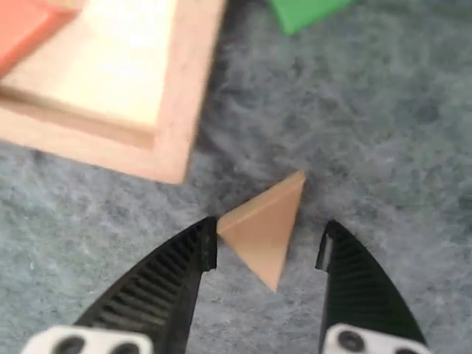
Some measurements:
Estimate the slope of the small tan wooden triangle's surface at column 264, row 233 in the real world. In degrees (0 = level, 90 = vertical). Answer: 3°.
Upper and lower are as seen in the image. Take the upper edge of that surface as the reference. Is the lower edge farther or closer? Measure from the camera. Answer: Farther.
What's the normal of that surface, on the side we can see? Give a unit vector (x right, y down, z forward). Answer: x=-0.04, y=0.47, z=-0.88
